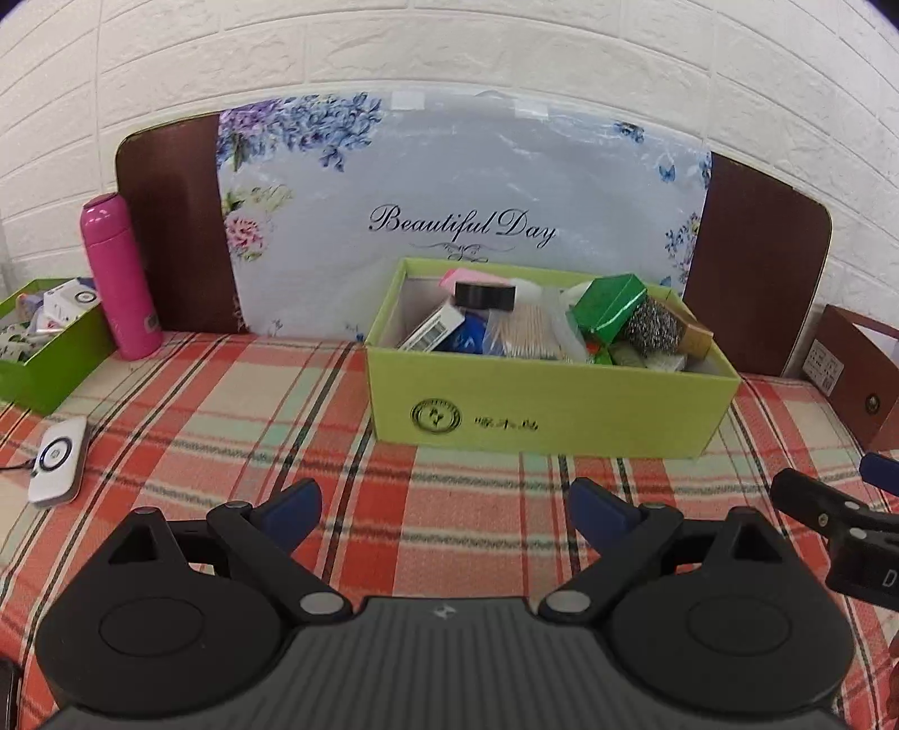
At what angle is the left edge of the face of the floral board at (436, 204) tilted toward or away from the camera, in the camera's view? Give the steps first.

Normal (right, down, forward): (-0.04, 0.55, -0.84)
Result: Away by 4°.

